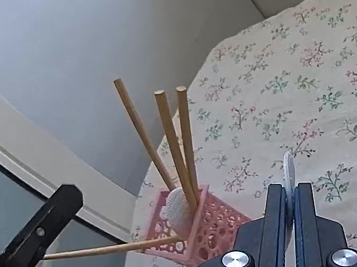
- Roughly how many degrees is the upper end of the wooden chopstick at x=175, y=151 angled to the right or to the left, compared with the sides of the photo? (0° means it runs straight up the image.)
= Left by 17°.
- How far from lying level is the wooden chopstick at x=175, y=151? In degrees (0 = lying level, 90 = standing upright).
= 58°.
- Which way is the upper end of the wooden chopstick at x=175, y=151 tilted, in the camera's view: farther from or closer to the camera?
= Closer.
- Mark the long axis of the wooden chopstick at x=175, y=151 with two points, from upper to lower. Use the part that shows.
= x=159, y=90 and x=195, y=211
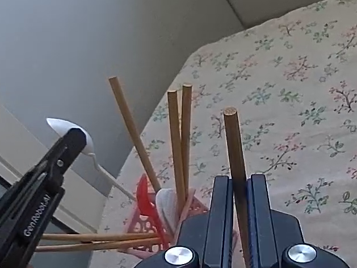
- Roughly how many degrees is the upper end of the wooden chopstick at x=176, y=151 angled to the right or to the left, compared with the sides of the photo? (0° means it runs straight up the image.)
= Left by 5°.
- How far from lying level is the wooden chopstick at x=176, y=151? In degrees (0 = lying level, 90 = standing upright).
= 54°.
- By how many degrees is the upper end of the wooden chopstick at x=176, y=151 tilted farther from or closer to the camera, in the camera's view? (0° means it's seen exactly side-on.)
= Closer by 28°.
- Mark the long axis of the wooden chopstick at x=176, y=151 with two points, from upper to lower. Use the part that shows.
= x=172, y=90 and x=182, y=212
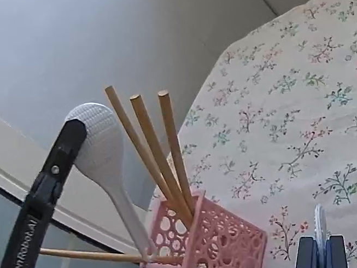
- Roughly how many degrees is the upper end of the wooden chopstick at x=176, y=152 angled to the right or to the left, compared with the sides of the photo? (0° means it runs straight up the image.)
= Left by 14°.
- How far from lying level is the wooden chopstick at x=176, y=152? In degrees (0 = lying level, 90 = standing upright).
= 52°.
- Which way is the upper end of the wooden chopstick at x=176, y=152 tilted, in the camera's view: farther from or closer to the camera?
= Closer.
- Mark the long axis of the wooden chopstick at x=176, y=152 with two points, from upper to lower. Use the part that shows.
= x=162, y=90 and x=192, y=213
